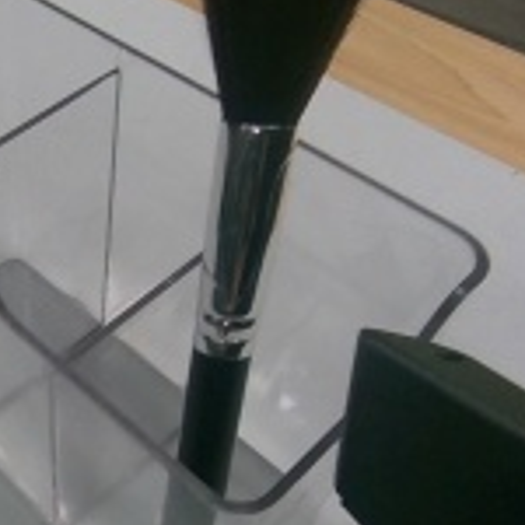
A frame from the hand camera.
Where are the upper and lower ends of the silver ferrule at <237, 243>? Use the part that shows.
<258, 124> and <216, 356>

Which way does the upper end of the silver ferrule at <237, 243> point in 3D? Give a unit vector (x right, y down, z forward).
[0.16, -0.92, -0.35]

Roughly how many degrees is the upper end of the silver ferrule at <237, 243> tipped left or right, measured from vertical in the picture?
10 deg right.

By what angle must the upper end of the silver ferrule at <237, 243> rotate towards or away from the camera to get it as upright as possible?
Turn it 26 deg towards the camera.

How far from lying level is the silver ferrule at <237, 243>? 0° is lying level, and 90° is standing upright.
63 deg.

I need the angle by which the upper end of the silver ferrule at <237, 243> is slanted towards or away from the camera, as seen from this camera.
20 deg towards the camera.

